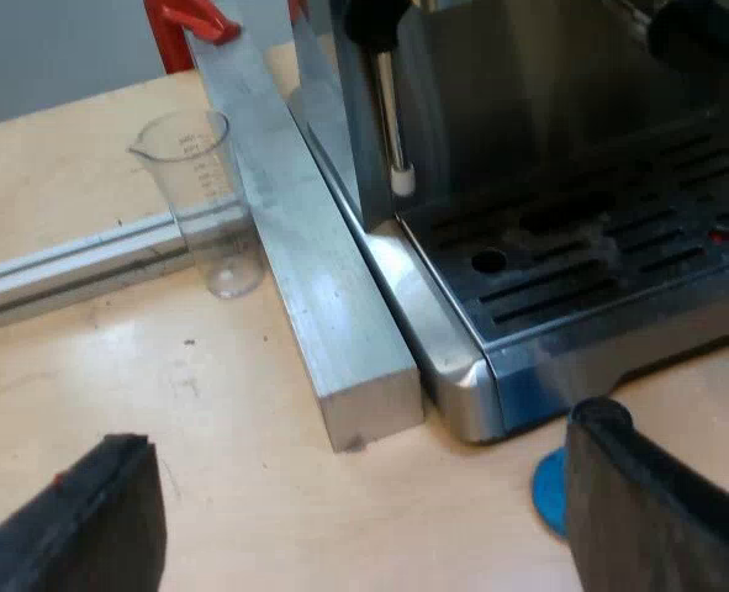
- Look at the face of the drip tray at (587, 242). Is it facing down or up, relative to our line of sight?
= Up.
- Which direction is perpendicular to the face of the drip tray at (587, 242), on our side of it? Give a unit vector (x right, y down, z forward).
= (-0.13, -0.69, -0.71)
